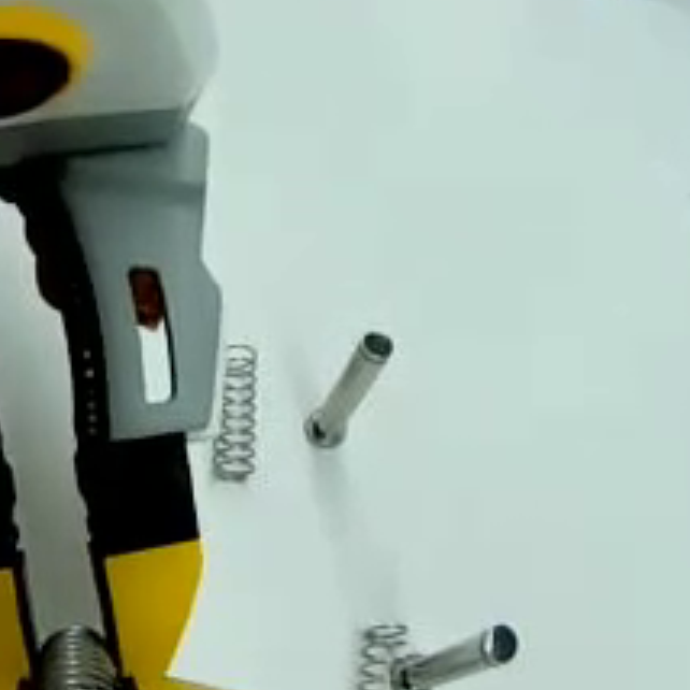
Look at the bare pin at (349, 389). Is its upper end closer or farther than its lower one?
closer
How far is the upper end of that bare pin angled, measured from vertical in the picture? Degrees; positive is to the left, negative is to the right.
-32
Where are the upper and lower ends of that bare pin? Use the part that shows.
(384, 333) and (313, 445)
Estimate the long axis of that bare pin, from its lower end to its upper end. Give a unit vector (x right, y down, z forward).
x=0.32, y=-0.56, z=-0.76
